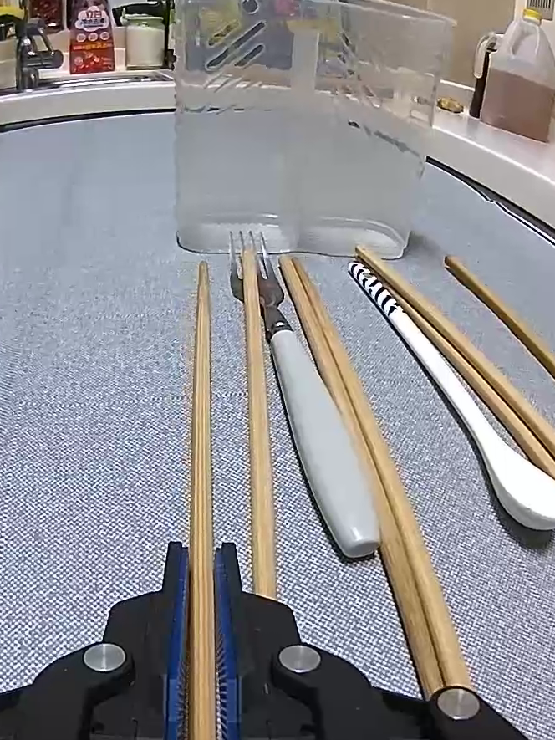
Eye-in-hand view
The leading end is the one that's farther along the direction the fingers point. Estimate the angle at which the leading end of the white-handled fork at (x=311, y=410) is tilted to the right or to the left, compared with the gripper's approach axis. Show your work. Ends: upper (x=253, y=262); lower (x=363, y=560)
Axis, lower to upper (right, down, forward): (-0.19, -0.58, 0.79)
Fingers: (-0.15, -0.15, 0.98)
Result: 5 deg left.
